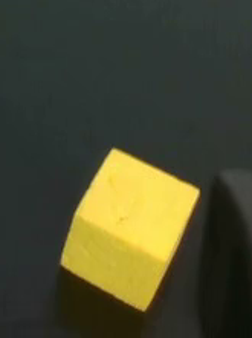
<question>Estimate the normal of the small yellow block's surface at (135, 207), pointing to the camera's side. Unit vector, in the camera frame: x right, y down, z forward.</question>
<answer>[0.18, -0.67, -0.72]</answer>
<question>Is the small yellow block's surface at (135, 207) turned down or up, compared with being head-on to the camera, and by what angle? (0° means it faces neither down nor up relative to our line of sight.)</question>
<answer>Up by 41°.</answer>
